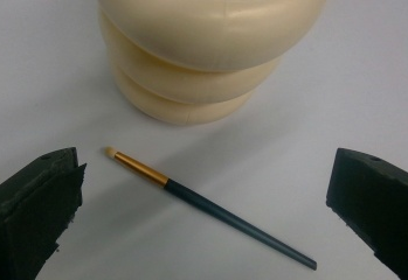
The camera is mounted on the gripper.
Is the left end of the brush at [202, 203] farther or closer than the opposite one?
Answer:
Closer
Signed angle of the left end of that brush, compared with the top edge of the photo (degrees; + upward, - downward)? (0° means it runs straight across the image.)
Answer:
29
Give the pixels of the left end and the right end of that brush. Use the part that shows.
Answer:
[106, 149] and [316, 267]
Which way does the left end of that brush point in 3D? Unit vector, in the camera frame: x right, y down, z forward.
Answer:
x=-0.86, y=-0.50, z=-0.11
